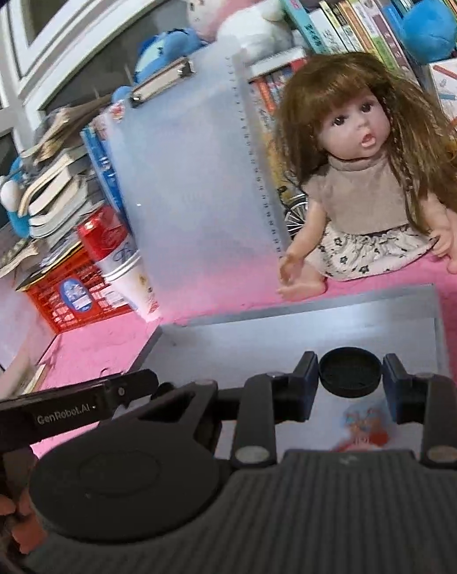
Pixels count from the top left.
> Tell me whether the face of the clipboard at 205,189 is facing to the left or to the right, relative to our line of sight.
to the left
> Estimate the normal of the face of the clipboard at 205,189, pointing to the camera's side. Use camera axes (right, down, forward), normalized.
(-0.47, 0.35, -0.81)
